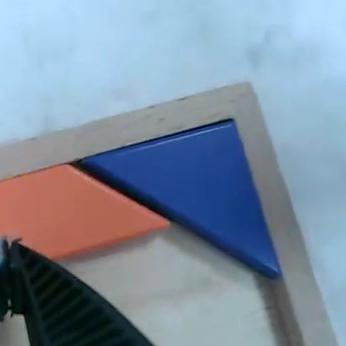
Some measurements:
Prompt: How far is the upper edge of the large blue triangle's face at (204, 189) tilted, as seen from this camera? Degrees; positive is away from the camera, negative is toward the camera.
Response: 2

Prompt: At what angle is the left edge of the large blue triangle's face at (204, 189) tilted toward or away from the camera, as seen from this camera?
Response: Toward the camera by 25 deg.

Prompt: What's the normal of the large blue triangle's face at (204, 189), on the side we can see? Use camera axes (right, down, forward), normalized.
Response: (0.37, -0.06, -0.93)

